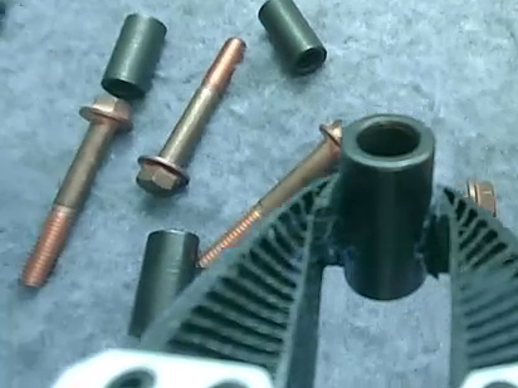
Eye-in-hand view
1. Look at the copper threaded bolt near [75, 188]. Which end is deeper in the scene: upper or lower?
The upper end
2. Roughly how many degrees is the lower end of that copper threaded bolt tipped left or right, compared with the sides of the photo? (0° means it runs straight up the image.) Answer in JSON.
{"direction": "left", "degrees": 25}
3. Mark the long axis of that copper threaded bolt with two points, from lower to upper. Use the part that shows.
[30, 287] and [117, 98]
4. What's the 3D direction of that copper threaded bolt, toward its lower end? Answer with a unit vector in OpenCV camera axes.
(-0.28, 0.94, -0.21)
